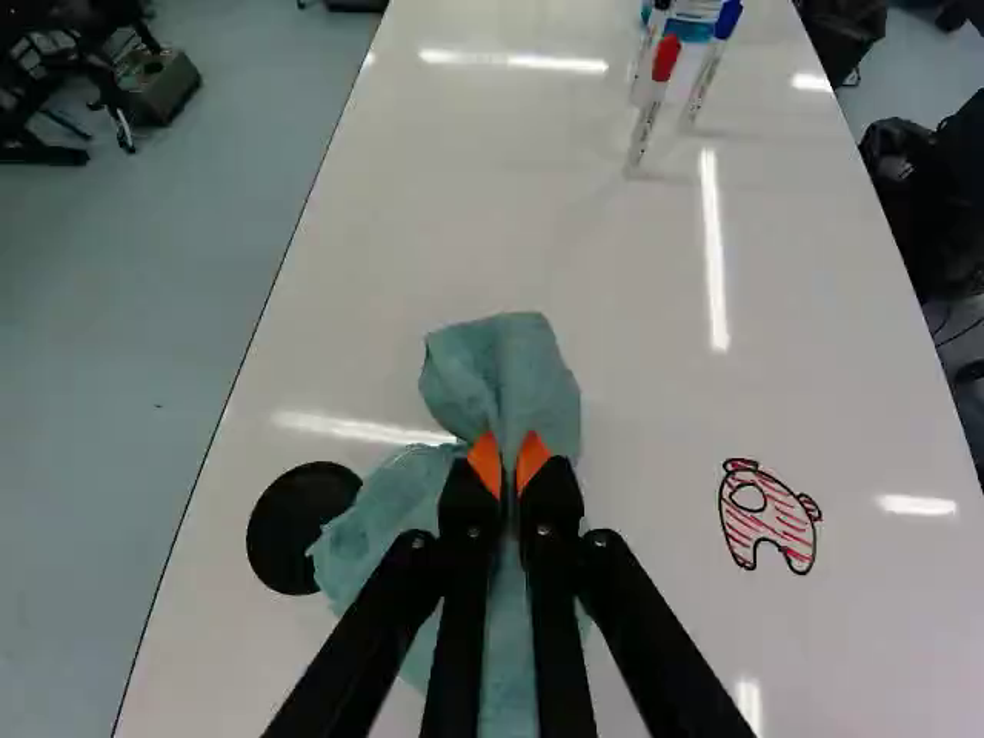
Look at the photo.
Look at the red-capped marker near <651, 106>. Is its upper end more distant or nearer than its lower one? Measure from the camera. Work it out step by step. Ends: upper <674, 34>; lower <630, 167>
Axis, lower to upper (right, down, forward): (-0.02, -0.44, -0.90)
Result: nearer
